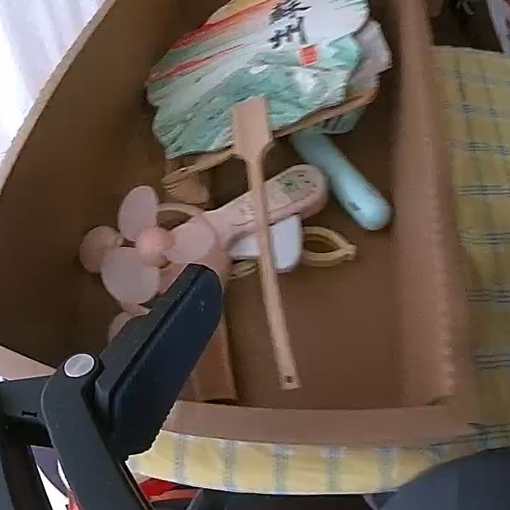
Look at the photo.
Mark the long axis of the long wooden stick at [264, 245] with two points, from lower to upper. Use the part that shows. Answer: [292, 389] and [248, 98]
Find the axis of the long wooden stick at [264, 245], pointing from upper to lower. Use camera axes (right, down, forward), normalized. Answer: (0.11, 0.89, -0.44)
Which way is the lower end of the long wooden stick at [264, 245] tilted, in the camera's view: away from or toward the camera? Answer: toward
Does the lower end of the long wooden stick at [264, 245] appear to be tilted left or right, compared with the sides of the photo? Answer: right
